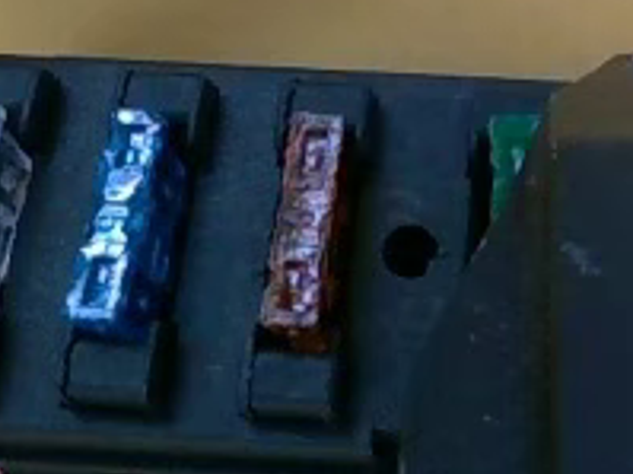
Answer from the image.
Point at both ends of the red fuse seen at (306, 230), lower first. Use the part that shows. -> (295, 350) and (317, 114)
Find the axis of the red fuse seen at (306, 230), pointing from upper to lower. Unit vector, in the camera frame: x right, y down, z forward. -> (-0.07, 0.94, -0.34)
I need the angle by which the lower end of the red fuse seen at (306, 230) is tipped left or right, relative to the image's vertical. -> 5° left.
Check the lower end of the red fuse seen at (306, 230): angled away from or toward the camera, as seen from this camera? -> Toward the camera.
